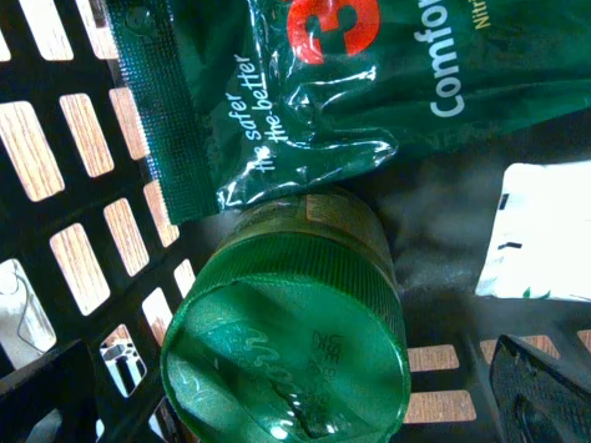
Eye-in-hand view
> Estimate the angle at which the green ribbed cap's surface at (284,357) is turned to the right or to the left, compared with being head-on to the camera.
11° left
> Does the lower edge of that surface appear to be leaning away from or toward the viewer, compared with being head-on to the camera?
away
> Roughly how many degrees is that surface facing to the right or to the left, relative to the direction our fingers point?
7° left
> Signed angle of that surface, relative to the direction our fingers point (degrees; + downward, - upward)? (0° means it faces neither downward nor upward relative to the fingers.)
-4
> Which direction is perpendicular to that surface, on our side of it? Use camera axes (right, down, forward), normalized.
(-0.12, 0.38, -0.92)
